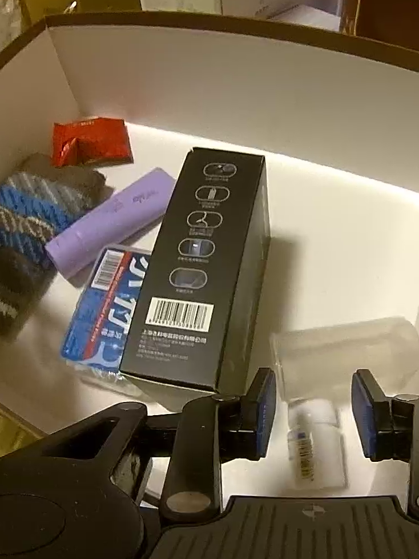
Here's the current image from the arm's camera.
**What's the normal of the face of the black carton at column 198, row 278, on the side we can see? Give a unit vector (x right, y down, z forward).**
(-0.18, -0.47, -0.86)

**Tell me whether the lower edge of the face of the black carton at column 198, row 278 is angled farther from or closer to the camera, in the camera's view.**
closer

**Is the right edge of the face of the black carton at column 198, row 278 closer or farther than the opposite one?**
closer

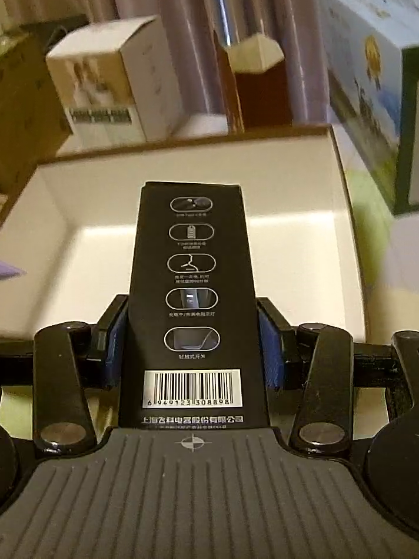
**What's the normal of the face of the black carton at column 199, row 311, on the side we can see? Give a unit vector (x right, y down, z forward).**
(0.02, -0.63, -0.77)

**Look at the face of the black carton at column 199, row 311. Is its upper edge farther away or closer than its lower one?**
farther away

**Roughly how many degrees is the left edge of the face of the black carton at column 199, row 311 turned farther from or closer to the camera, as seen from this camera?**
0°

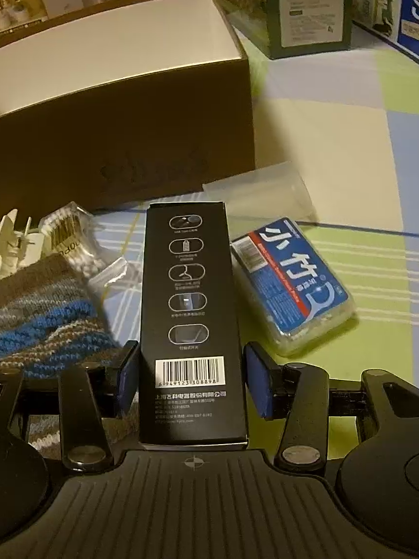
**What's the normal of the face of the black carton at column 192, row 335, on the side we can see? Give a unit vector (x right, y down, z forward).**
(-0.03, -0.55, -0.83)

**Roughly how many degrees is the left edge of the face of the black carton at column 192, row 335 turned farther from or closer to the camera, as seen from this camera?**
farther by 4°

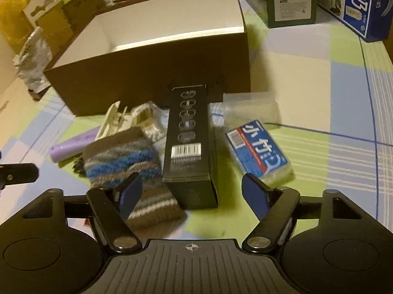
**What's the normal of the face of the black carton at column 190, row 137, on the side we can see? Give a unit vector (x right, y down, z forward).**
(-0.13, -0.57, -0.81)

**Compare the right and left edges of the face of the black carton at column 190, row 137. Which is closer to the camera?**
right

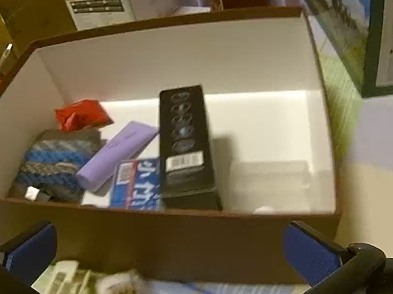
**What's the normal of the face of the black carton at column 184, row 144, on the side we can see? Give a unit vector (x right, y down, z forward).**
(-0.20, -0.66, -0.73)

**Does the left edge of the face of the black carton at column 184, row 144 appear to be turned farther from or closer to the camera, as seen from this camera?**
farther

